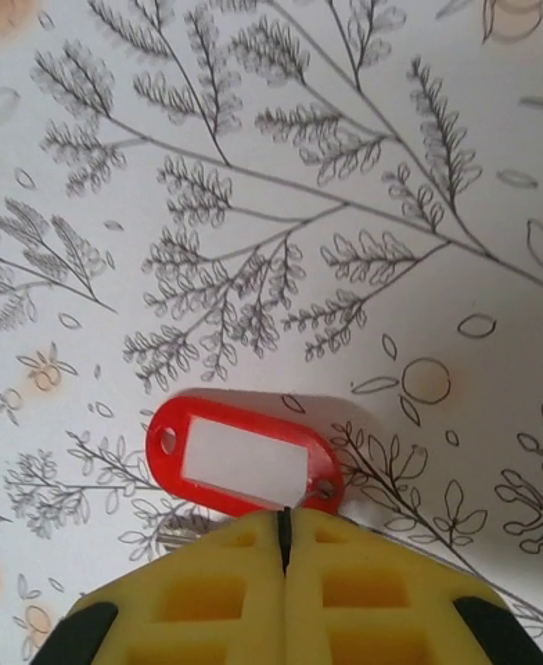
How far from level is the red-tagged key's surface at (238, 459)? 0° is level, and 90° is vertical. 7°.
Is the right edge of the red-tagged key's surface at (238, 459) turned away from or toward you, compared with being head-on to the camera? Toward me.
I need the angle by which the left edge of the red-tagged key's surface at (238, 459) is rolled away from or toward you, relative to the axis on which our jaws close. 20° away from me.
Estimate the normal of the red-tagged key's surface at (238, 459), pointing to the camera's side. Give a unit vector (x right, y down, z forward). x=-0.35, y=0.02, z=-0.94
